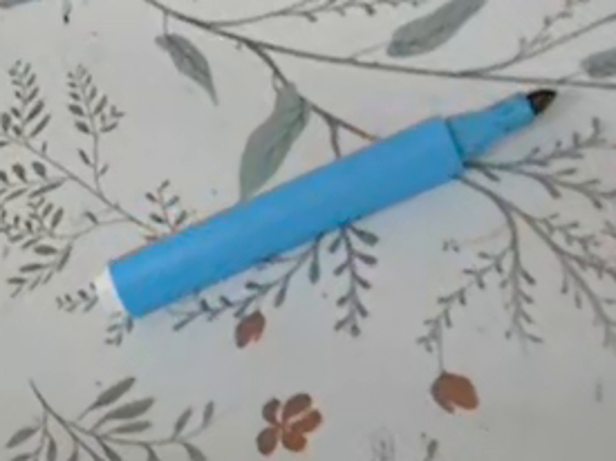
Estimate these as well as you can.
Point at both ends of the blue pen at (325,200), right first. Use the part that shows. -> (553,94) and (116,297)
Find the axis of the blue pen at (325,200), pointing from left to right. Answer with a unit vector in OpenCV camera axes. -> x=0.91, y=-0.41, z=-0.06
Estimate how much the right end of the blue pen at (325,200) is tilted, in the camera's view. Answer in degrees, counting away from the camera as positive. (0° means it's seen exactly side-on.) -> -2
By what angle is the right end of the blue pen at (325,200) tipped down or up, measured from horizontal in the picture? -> Up by 25°.
